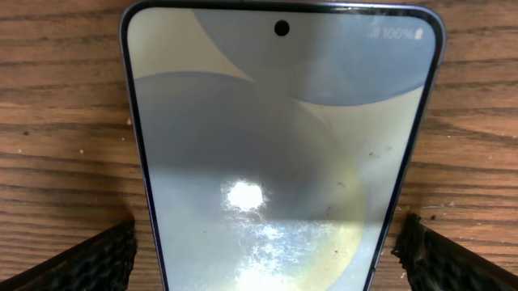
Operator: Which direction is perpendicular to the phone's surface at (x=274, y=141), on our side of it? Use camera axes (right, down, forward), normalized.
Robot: x=-0.01, y=0.42, z=-0.91
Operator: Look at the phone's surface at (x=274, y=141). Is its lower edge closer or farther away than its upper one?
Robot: Farther away
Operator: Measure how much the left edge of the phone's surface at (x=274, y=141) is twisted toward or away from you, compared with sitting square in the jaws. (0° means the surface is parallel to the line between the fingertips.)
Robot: 0 degrees
